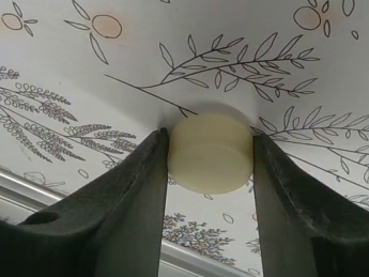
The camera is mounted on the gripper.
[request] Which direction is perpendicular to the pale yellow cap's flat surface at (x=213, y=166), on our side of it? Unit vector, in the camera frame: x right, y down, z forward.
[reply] [-0.09, 0.67, -0.73]
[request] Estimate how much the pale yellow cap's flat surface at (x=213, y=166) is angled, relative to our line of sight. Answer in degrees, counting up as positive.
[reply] -46
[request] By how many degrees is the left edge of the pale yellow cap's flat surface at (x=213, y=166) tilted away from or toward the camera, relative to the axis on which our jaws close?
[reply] 2 deg away from the camera
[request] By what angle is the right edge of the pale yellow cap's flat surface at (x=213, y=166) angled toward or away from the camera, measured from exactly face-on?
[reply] 3 deg toward the camera
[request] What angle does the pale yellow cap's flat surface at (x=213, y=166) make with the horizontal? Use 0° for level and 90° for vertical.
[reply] 6 deg
